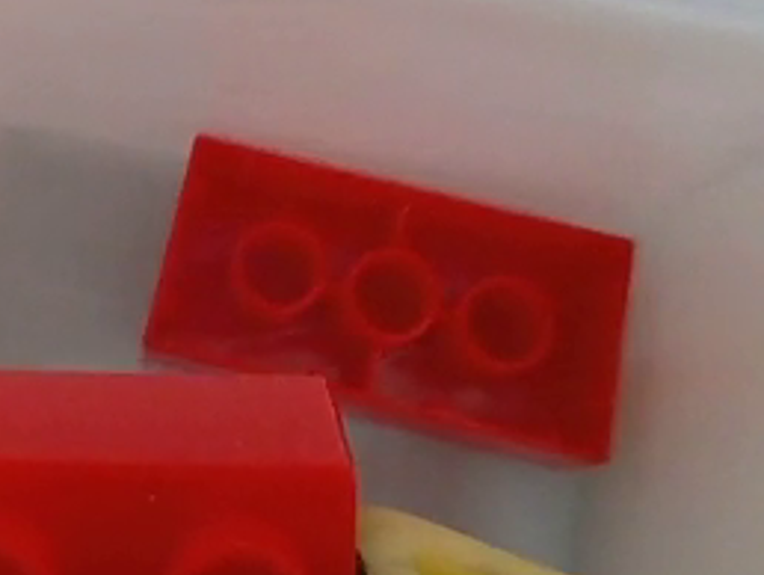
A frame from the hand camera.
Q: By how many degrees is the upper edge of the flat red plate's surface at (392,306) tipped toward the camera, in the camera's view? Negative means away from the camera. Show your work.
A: Normal (right, down, forward): (0.19, -0.07, -0.98)
Result: -3
